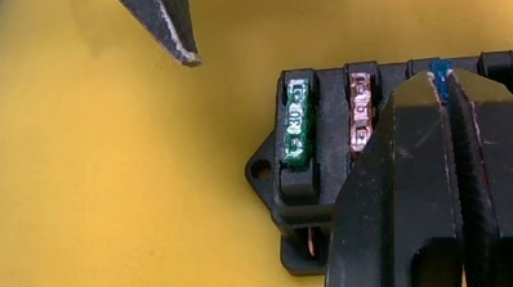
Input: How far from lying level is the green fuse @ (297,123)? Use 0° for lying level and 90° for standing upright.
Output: 9 degrees
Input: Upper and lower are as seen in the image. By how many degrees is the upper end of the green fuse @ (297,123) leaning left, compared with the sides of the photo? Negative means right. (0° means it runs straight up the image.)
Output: -3
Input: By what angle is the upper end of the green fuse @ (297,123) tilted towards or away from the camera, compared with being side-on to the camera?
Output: 30 degrees away
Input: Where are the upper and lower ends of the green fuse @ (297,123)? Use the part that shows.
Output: (299,79) and (295,169)
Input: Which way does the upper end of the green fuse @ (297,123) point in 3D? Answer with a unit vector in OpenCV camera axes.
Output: [0.07, -0.89, 0.45]
